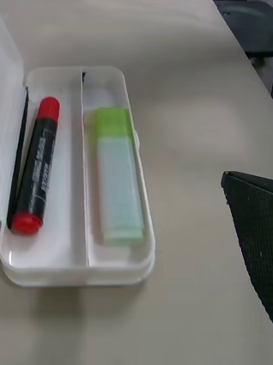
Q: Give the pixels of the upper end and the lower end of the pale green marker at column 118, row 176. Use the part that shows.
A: column 112, row 107 and column 123, row 245
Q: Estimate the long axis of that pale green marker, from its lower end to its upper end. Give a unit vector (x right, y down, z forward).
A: [-0.10, -0.81, 0.58]
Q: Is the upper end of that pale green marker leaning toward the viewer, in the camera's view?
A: No.
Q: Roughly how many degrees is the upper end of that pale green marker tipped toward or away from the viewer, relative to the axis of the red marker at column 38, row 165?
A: 5 degrees toward.
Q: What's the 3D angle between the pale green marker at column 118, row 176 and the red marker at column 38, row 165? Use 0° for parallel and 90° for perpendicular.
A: 5 degrees.
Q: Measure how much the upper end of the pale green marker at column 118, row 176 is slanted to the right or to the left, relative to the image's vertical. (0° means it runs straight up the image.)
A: 5 degrees left.
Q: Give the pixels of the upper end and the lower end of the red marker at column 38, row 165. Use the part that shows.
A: column 51, row 97 and column 25, row 234
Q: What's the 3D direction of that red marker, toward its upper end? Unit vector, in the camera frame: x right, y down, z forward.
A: [-0.06, -0.76, 0.65]
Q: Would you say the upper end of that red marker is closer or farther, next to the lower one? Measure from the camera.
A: Farther.
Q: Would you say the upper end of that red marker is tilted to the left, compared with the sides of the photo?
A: No.
